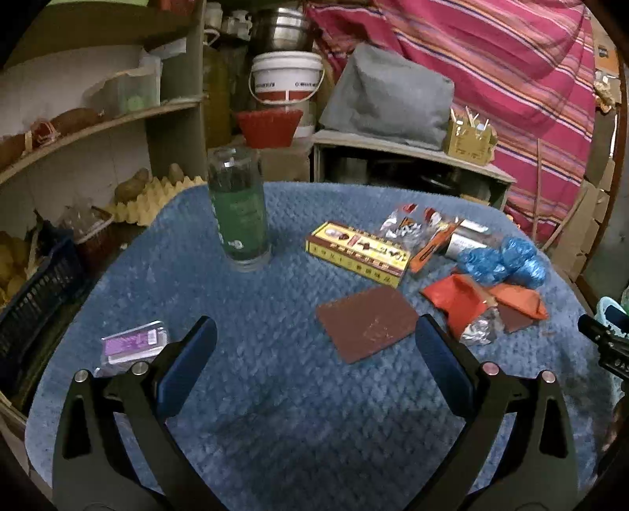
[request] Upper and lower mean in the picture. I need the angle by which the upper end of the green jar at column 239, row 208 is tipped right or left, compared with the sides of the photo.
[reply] left by 9°
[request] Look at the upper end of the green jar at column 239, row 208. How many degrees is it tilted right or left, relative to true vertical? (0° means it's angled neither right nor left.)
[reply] left by 1°
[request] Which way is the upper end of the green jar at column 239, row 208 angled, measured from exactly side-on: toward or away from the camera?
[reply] toward
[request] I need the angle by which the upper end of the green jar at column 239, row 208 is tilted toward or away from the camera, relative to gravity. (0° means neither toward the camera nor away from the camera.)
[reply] away by 1°
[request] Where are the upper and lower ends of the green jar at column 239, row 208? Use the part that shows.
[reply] column 230, row 146 and column 250, row 271
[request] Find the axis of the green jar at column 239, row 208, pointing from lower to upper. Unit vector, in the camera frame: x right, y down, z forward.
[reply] x=0.00, y=-0.80, z=-0.60
